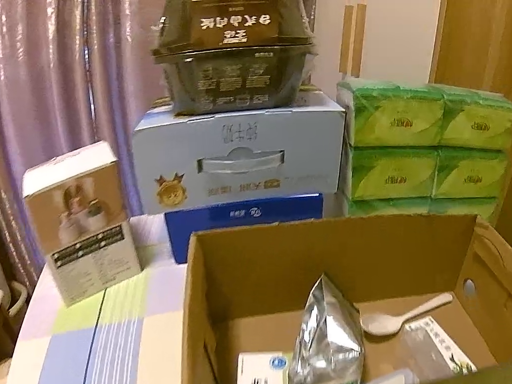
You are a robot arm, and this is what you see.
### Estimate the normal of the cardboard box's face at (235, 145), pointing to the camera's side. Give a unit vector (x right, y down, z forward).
x=0.10, y=0.41, z=-0.90

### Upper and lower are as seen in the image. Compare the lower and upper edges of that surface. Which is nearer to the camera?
upper

